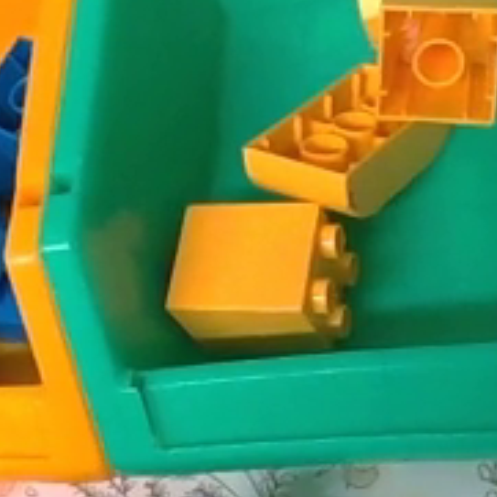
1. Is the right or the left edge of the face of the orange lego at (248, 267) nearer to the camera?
right
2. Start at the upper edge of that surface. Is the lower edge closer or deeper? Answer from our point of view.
closer
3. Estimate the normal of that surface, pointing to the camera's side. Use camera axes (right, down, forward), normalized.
(-0.30, -0.50, -0.81)
